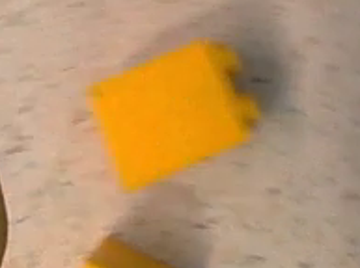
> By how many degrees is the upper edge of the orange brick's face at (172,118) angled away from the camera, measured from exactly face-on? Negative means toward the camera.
-3
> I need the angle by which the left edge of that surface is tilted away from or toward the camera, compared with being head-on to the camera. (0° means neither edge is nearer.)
5° away from the camera
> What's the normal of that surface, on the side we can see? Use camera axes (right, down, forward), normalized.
[-0.08, 0.07, -0.99]
